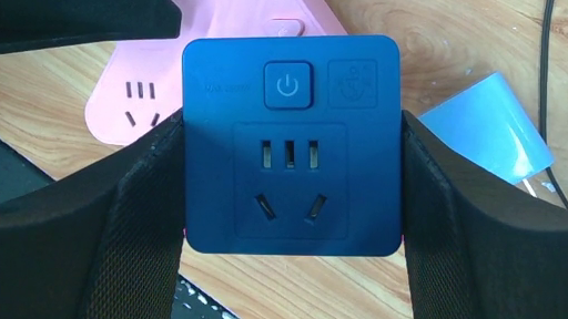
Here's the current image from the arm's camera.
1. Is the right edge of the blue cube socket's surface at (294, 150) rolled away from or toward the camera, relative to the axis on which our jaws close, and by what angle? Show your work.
Normal (right, down, forward): [-0.14, 0.23, -0.96]
Line between the fingertips: [1.00, 0.01, -0.07]
Result: toward by 4 degrees
